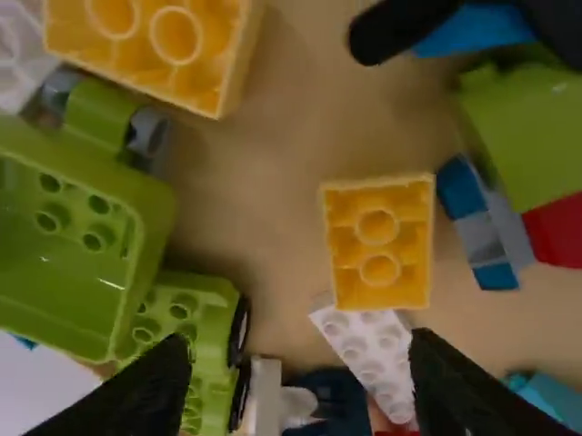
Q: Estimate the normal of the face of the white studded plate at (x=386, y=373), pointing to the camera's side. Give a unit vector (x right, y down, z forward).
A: x=-0.20, y=0.46, z=-0.86
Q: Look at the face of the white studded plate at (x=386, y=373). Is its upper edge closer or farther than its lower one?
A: Closer
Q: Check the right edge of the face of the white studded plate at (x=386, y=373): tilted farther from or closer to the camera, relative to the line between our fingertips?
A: Closer
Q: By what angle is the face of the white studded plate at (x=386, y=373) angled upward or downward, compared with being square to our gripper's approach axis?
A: 2 degrees down
